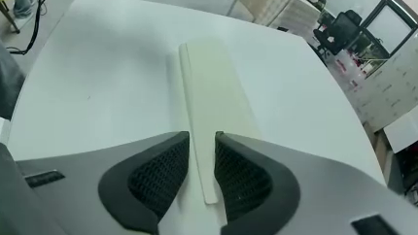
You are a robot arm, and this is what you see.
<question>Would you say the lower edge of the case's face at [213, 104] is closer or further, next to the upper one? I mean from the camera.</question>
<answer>closer</answer>
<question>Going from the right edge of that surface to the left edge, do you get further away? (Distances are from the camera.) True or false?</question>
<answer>false</answer>
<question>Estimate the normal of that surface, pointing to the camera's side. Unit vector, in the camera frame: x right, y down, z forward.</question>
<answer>x=0.36, y=-0.28, z=-0.89</answer>
